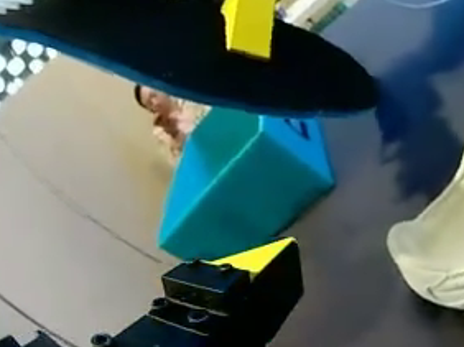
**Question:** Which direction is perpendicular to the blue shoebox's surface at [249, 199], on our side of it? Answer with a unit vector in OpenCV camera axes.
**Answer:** (-0.06, 0.60, -0.80)

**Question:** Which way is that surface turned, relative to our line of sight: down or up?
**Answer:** down

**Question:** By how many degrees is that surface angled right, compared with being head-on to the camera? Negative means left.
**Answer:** 0

